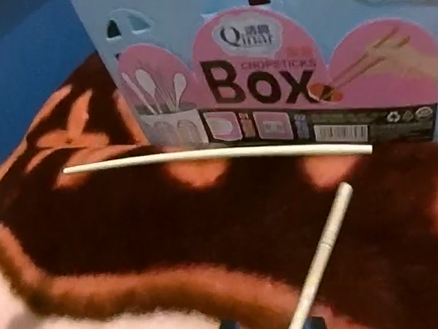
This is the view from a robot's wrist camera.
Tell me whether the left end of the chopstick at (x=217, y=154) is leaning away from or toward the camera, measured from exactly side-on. Away from the camera.
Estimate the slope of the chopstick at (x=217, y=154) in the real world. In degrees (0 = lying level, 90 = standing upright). 2 degrees.
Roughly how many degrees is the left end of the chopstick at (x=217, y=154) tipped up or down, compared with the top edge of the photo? 4 degrees down.
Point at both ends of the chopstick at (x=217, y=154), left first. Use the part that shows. (x=63, y=170) and (x=372, y=149)
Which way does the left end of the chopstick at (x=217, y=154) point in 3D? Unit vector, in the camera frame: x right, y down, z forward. x=-0.91, y=0.04, z=0.41
